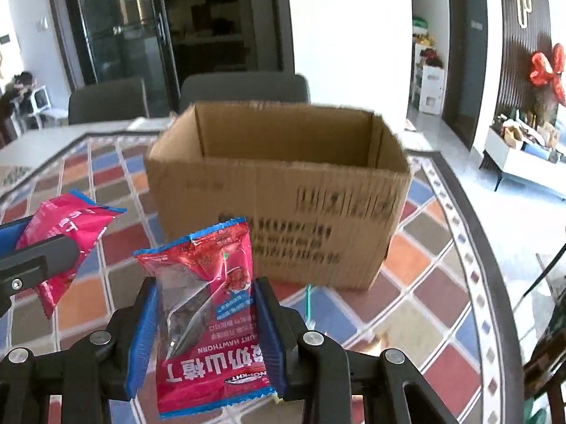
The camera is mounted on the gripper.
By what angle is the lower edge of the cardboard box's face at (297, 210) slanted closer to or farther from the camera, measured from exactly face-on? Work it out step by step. Normal (right, down, forward): [-0.12, 0.64, -0.76]
Result: farther by 40 degrees
